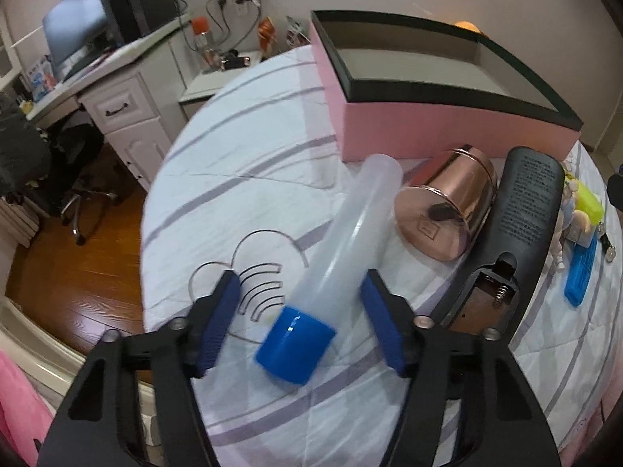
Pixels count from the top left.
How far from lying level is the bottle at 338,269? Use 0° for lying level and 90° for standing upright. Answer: 2°
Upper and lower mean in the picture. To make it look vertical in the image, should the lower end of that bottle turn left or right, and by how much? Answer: turn it right by 27°
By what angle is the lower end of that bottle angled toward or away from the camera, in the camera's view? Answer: toward by 27°
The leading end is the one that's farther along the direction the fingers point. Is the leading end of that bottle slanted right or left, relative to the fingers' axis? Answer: right
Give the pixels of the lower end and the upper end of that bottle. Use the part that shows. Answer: 277,376 and 390,157
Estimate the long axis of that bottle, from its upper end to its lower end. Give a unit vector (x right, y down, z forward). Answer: [-0.46, 0.78, -0.42]
